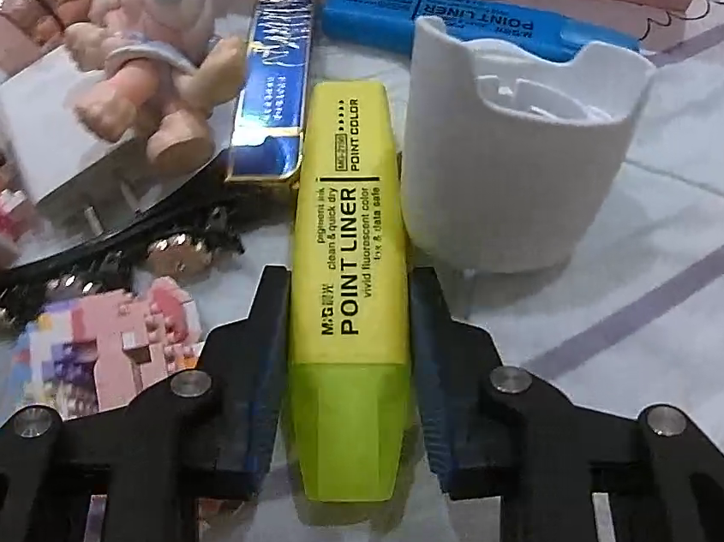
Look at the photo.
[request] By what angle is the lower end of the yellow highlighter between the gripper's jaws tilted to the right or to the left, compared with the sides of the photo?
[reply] Left by 1°
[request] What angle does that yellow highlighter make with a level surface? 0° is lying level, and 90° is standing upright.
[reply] 3°
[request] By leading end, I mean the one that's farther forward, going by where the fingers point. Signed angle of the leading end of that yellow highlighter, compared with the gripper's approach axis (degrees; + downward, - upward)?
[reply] -41
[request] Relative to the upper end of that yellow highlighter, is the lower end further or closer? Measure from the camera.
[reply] Closer
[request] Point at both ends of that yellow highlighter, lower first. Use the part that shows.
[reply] (344, 502) and (355, 81)
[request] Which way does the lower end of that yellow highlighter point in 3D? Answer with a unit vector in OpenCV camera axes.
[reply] (-0.01, 0.93, -0.36)
